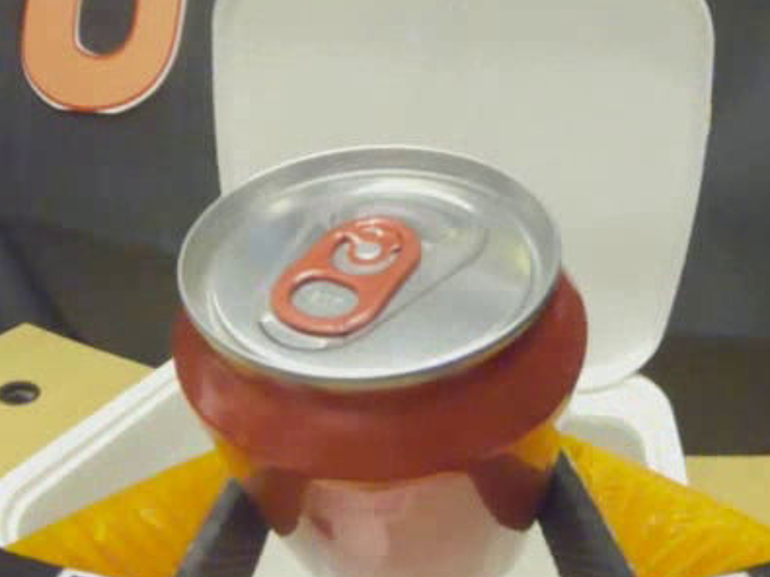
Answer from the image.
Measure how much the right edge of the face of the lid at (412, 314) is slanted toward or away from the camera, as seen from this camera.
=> 4 deg toward.
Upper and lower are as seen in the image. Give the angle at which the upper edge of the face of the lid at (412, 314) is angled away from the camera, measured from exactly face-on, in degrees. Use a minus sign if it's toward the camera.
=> 33
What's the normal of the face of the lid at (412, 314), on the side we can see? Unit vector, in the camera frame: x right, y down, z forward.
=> [-0.10, -0.59, -0.80]
